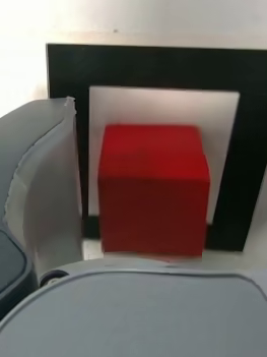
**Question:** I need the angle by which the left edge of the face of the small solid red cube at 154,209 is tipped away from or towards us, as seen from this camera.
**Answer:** 0°

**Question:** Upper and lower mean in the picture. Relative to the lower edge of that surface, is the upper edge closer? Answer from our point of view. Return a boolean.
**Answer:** true

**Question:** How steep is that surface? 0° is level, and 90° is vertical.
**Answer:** 1°

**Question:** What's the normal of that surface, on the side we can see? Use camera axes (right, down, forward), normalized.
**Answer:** [-0.03, 0.57, -0.82]

